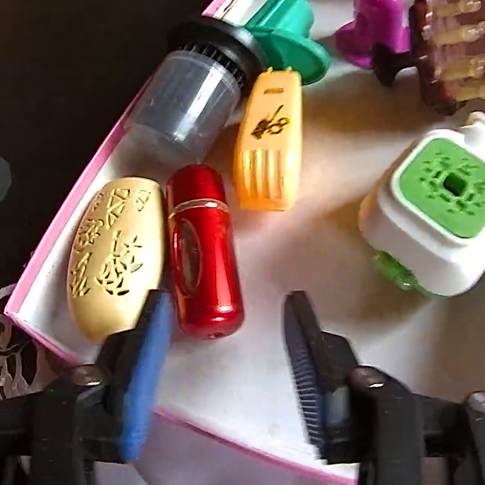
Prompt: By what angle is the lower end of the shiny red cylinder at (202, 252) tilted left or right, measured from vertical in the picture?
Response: right by 6 degrees

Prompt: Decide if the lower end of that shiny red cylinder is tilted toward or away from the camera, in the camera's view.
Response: toward

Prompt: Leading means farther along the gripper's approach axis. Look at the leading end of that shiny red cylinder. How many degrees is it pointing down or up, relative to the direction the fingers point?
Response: up by 44 degrees

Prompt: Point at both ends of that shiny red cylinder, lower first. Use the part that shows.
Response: (212, 339) and (193, 164)

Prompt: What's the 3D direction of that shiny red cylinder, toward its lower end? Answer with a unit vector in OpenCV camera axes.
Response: (0.14, 0.90, -0.40)

